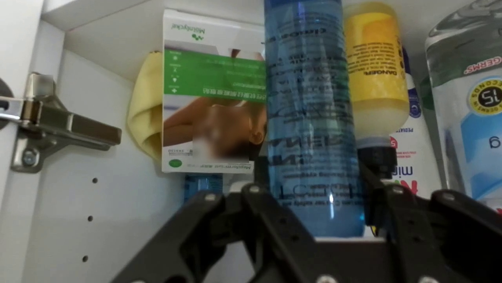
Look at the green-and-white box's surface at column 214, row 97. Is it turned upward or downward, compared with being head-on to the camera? downward
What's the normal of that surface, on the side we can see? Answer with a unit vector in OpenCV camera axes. [0.16, 0.72, -0.68]
